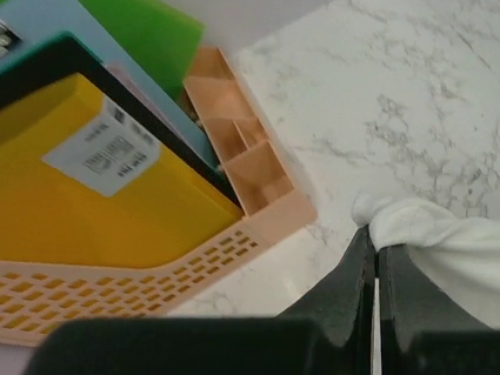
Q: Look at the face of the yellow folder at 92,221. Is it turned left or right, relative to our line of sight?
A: Right.
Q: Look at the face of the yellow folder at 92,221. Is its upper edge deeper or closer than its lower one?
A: Closer.
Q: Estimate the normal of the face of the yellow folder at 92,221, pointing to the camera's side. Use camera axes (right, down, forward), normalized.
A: x=0.42, y=0.70, z=-0.57
